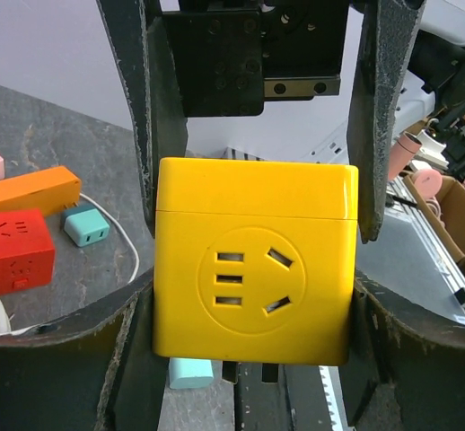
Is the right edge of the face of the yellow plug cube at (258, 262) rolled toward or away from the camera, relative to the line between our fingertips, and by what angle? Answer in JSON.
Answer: {"direction": "none", "degrees": 0}
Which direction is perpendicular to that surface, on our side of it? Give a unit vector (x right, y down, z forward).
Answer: x=-0.08, y=0.01, z=-1.00
